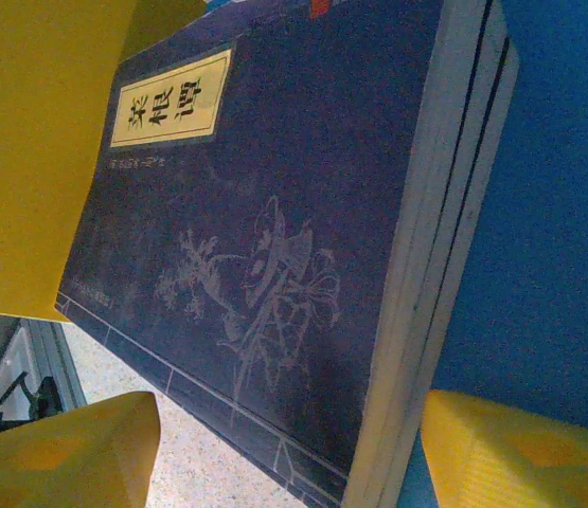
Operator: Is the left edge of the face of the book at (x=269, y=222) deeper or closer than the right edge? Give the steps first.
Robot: Normal (right, down, forward): (-0.67, -0.15, -0.73)
Result: Deeper
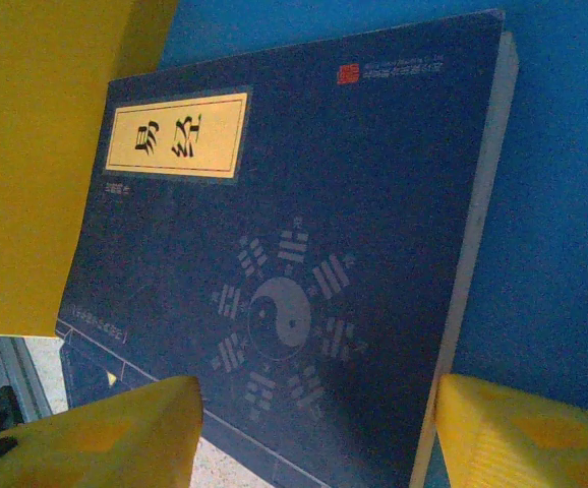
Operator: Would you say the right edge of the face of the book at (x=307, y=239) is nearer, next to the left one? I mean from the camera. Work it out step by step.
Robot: Normal (right, down, forward): (-0.63, -0.13, -0.77)
Result: Yes
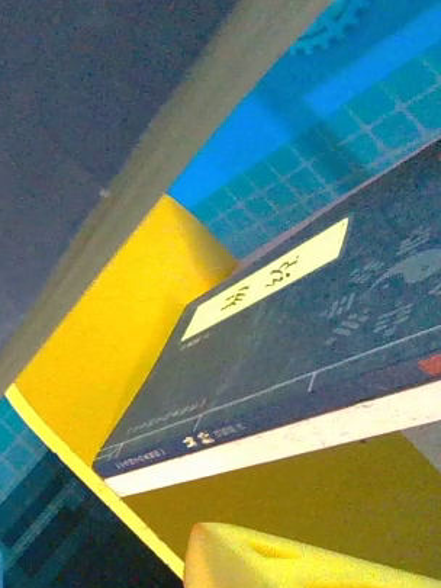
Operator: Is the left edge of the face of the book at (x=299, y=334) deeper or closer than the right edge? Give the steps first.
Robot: Normal (right, down, forward): (-0.66, -0.69, -0.29)
Result: Deeper
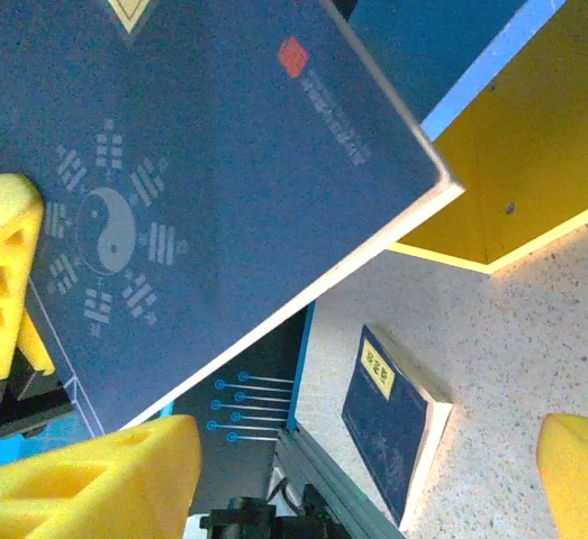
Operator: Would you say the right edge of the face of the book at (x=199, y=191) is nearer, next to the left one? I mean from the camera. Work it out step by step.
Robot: Normal (right, down, forward): (-0.57, 0.09, -0.81)
Result: Yes
